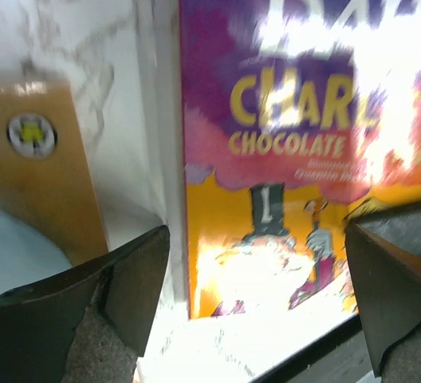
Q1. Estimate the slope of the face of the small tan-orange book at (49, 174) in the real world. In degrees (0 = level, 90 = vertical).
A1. 3°

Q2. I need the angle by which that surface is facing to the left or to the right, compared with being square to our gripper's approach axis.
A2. To the right by 30°

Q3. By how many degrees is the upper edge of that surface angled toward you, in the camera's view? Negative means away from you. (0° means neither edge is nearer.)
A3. 24

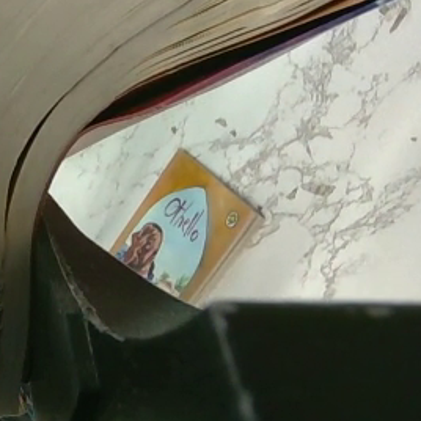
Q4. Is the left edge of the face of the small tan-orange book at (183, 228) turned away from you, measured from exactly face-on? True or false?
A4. True

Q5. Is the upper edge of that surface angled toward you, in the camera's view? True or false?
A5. False

